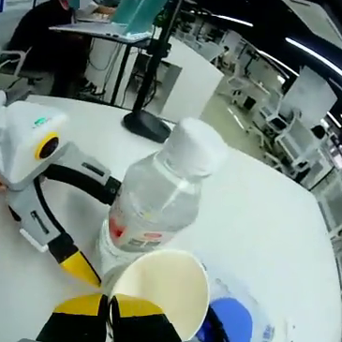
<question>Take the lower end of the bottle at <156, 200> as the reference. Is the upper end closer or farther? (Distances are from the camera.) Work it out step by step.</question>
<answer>Ends: upper <210, 126>; lower <98, 272>
Axis, lower to upper (right, down, forward): [0.53, -0.73, -0.44]
Result: closer</answer>
